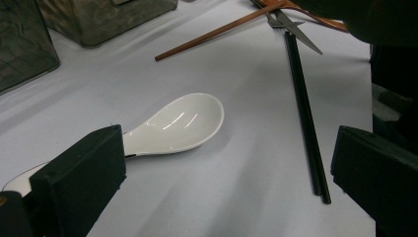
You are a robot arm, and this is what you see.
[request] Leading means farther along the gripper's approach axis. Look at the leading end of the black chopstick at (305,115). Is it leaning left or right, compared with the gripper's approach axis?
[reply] Right
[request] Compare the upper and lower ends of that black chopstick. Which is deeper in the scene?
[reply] Upper
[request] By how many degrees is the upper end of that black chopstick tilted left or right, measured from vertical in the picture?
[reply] 11° left
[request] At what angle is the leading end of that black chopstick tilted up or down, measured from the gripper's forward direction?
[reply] 31° up
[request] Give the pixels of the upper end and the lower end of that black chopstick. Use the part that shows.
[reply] (288,31) and (323,204)
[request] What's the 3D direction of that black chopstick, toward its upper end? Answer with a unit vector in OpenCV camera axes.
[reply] (0.15, -0.74, 0.66)
